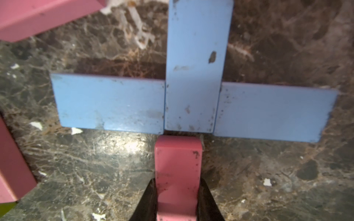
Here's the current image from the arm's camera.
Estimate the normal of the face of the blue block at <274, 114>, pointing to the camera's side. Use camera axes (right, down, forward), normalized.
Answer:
(-0.01, 0.28, -0.96)
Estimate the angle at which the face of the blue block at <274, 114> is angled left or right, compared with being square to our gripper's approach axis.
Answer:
Left by 1°.
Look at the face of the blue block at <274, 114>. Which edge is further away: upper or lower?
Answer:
The lower edge.
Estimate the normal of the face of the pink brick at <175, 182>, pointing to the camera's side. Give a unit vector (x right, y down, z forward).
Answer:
(-0.02, 0.23, -0.97)
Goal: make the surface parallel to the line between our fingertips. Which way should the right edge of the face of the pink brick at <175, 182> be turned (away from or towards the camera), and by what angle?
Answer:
Turn it away from the camera by 2°.
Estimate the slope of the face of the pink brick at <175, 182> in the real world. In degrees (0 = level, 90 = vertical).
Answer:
2°.
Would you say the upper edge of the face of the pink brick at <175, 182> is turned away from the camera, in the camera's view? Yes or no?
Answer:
No.
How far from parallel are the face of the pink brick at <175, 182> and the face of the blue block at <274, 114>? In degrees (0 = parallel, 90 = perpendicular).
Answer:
3°.
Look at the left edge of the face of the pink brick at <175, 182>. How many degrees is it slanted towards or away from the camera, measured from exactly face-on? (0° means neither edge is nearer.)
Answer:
Away from the camera by 2°.
